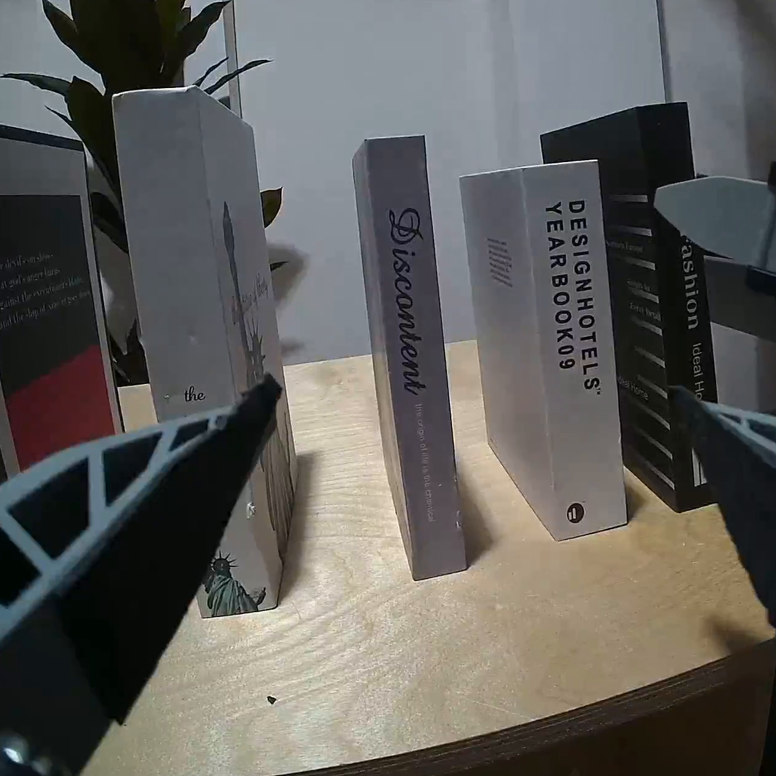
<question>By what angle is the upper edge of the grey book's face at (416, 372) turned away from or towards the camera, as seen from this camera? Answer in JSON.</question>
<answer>{"direction": "towards", "degrees": 17}</answer>
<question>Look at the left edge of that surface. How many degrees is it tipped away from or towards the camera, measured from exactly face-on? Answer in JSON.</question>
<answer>{"direction": "towards", "degrees": 6}</answer>
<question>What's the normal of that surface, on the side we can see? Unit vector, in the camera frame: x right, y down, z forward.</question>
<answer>(0.06, 0.31, -0.95)</answer>
